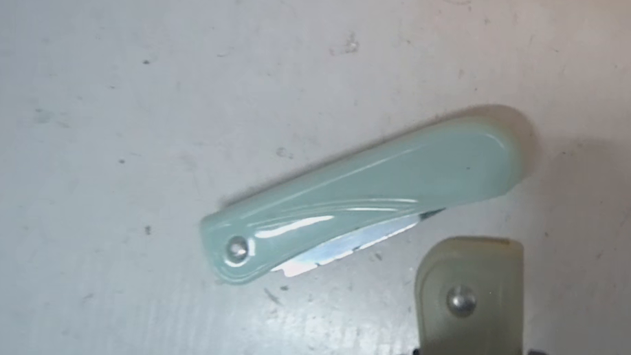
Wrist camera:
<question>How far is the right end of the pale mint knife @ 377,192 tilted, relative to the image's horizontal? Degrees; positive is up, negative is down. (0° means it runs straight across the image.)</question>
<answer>23</answer>
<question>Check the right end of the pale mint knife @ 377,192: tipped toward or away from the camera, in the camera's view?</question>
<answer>toward the camera</answer>
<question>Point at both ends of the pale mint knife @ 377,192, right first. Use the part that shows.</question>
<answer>529,127 and 208,265</answer>
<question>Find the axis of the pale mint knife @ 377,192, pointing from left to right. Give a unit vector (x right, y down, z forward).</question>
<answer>(0.84, -0.35, -0.41)</answer>
